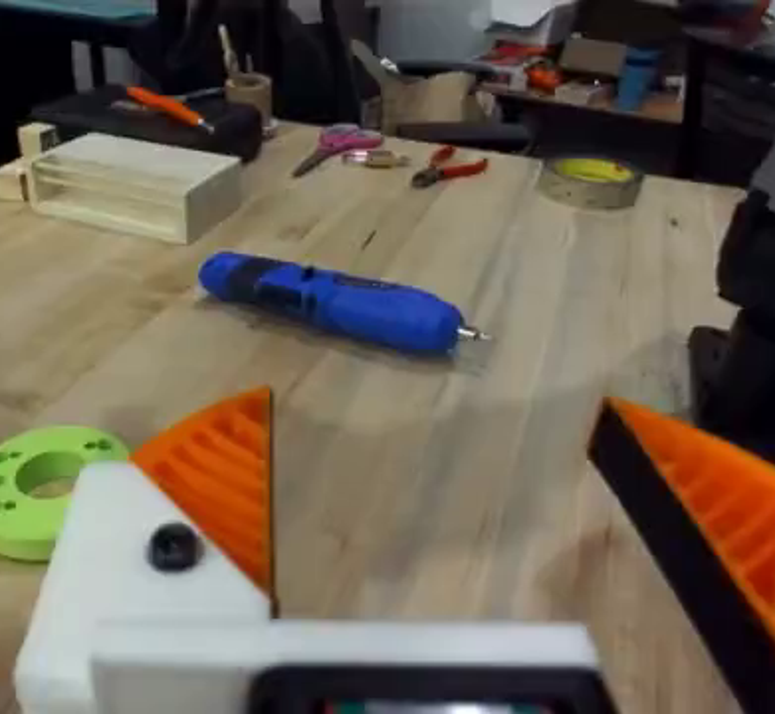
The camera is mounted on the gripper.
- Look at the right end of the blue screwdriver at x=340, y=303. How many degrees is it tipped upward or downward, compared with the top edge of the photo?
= 15 degrees downward.
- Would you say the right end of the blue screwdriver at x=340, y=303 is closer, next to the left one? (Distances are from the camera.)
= Yep.
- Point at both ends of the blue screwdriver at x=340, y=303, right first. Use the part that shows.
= x=484, y=341 and x=201, y=266
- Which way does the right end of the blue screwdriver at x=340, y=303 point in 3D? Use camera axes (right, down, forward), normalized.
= (0.92, 0.27, -0.27)
